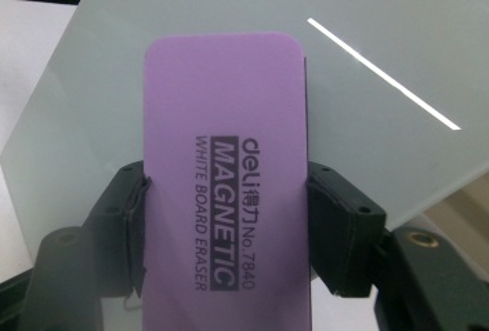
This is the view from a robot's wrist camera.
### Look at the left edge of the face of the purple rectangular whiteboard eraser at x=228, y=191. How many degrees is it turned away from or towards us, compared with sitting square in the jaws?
8 degrees away from us

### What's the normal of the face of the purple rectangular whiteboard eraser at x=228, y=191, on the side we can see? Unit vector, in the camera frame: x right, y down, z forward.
[0.04, -0.03, -1.00]

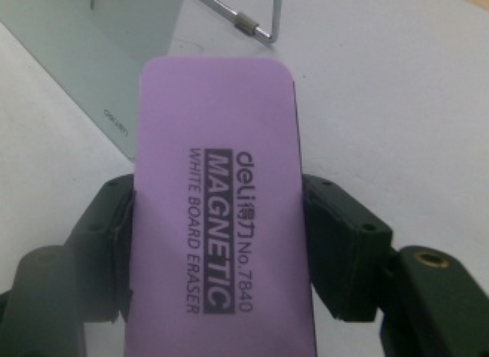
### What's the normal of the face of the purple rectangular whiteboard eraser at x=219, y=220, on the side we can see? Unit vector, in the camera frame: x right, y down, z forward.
[0.14, -0.22, -0.97]

